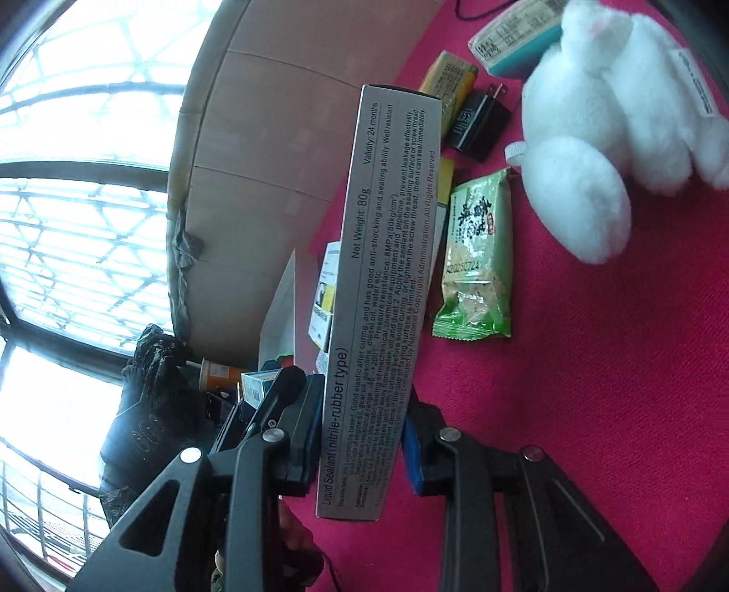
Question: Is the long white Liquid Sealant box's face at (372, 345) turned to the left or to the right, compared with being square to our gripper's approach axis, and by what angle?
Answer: 3° right

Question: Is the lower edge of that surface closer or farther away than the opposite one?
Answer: farther away

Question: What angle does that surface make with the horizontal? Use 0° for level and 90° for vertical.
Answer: 70°

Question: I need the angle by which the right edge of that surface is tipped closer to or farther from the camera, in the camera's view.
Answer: 6° farther

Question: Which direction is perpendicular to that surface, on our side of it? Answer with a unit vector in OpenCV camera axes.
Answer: x=0.07, y=0.11, z=-0.99

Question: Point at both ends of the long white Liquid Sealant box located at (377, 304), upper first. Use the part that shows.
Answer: (401, 87) and (346, 522)

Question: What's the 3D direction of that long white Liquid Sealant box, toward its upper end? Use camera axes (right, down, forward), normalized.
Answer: x=0.12, y=-0.99, z=-0.10

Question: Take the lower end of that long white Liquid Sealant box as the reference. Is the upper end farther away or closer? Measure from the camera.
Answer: closer

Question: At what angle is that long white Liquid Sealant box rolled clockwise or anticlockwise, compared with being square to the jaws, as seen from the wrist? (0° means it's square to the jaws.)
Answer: 7° clockwise

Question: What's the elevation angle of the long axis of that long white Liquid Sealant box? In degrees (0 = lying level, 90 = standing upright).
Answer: 8°

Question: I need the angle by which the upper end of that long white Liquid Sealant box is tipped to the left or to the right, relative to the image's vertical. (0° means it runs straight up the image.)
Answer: 7° right

